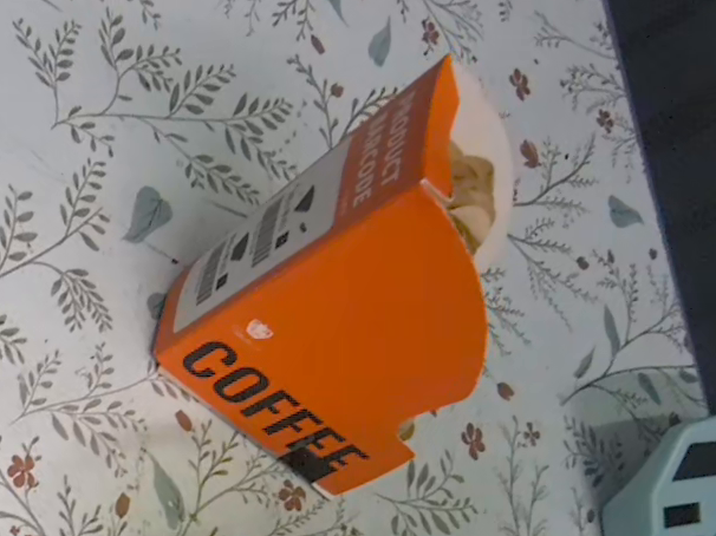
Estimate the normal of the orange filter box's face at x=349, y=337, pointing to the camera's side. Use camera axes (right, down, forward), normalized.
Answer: [-0.12, 0.67, -0.73]
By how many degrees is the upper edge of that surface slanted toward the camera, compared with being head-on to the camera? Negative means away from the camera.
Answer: 46
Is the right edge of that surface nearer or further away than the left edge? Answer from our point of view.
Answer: nearer
